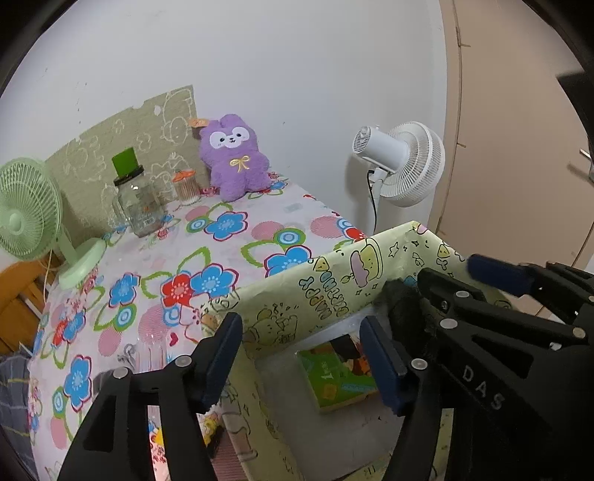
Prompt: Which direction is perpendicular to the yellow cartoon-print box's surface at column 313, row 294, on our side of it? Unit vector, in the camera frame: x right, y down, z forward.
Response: (0.40, 0.44, -0.81)

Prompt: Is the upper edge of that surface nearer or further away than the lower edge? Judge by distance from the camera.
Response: nearer

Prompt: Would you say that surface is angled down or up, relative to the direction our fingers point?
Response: down

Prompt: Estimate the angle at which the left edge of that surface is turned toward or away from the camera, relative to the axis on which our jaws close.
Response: toward the camera by 23 degrees

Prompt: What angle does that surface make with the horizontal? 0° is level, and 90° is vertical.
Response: 84 degrees

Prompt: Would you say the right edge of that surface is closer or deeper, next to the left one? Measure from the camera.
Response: deeper

